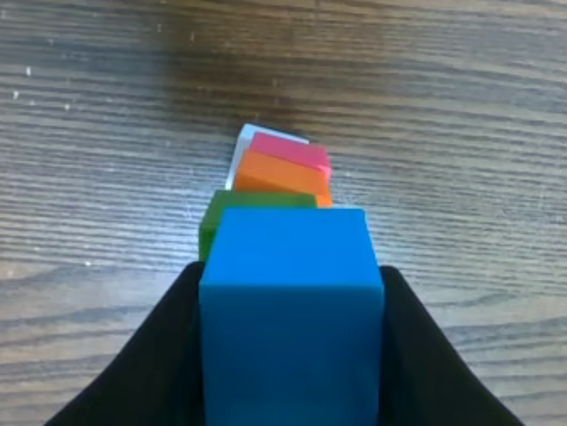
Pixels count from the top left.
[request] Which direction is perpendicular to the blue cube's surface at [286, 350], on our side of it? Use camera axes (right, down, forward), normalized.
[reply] [0.02, 0.31, -0.95]
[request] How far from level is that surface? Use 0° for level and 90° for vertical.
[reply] 2 deg
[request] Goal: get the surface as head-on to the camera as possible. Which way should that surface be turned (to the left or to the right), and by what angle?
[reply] Turn it left by 1 deg
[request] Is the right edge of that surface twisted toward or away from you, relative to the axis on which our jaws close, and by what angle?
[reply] Away by 2 deg
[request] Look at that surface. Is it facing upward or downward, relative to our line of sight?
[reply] Down
